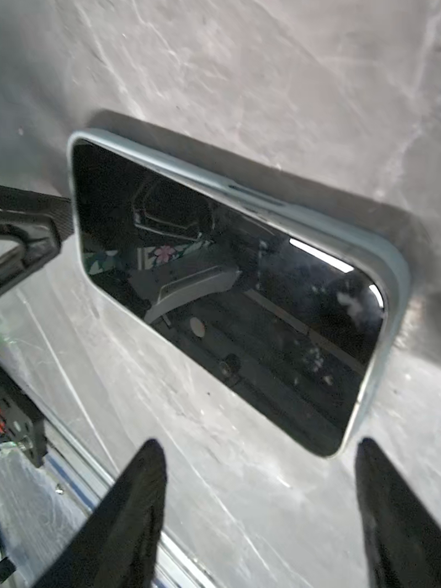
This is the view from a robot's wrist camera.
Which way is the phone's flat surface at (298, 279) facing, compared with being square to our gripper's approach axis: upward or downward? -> Up.
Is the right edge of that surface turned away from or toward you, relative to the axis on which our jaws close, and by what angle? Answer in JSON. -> {"direction": "toward", "degrees": 33}
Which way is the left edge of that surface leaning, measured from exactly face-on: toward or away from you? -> Away.
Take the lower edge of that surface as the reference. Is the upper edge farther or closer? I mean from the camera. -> Closer.
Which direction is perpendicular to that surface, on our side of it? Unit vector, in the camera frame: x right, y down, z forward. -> [-0.60, 0.30, -0.74]
